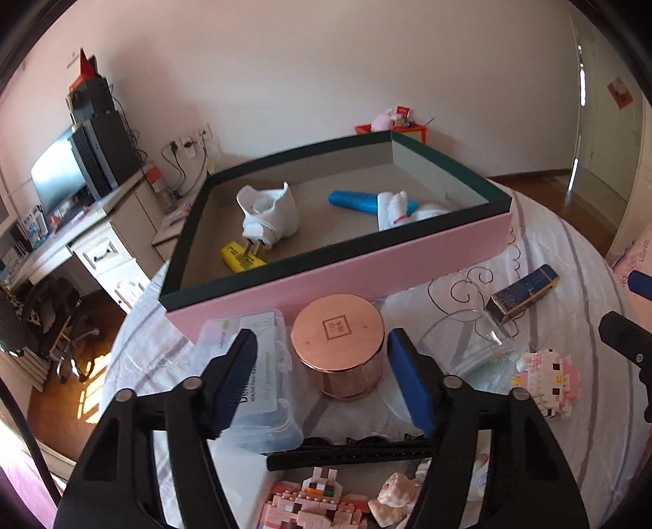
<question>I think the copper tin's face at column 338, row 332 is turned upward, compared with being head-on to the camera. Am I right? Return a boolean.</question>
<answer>true</answer>
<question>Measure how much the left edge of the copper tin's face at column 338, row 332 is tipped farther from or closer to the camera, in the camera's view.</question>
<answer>6° farther from the camera</answer>
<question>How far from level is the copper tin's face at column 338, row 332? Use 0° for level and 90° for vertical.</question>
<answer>3°</answer>
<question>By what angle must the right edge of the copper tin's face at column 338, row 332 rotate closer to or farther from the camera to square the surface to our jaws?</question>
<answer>turn it 9° farther from the camera</answer>
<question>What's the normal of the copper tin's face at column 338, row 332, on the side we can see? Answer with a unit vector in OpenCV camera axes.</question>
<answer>[-0.13, -0.68, -0.72]</answer>
